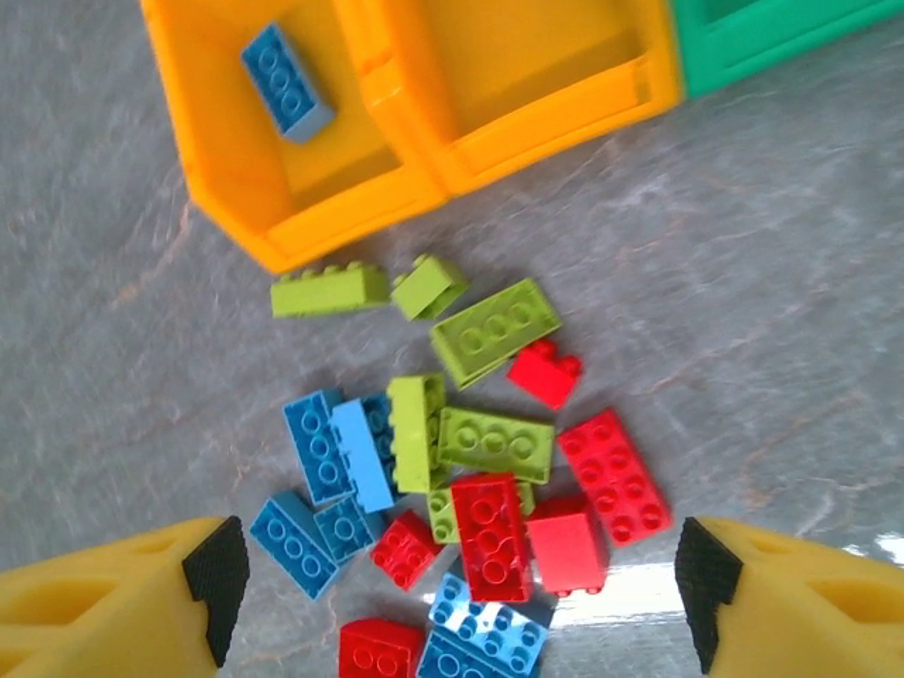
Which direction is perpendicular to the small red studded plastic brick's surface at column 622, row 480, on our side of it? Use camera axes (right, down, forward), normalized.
x=-0.32, y=0.02, z=-0.95
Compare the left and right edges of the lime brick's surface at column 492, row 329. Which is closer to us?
Left.
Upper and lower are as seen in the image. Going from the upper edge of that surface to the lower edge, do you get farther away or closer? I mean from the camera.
Closer.
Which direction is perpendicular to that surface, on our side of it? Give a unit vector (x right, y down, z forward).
x=0.25, y=-0.34, z=-0.91
